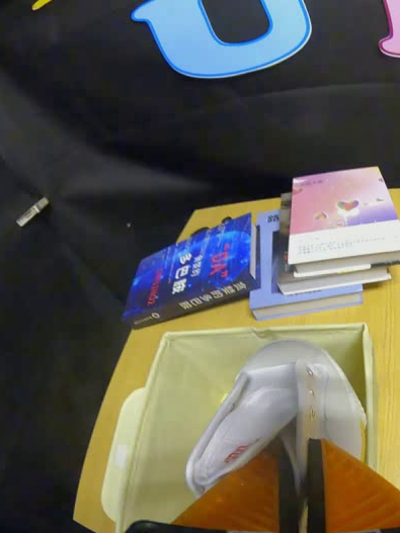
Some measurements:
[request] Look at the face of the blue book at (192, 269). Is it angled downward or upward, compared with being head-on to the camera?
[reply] up
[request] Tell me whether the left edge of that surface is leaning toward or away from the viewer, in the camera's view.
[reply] away
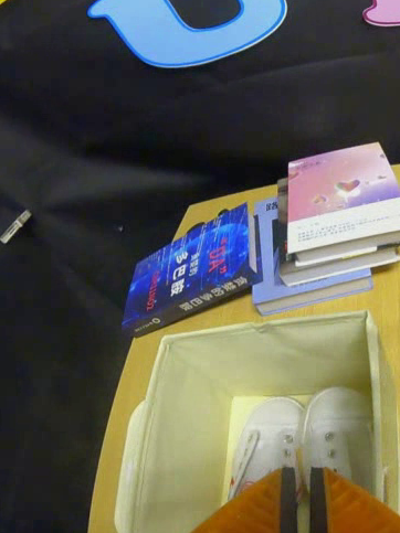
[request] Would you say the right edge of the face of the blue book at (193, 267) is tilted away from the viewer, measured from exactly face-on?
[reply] nope
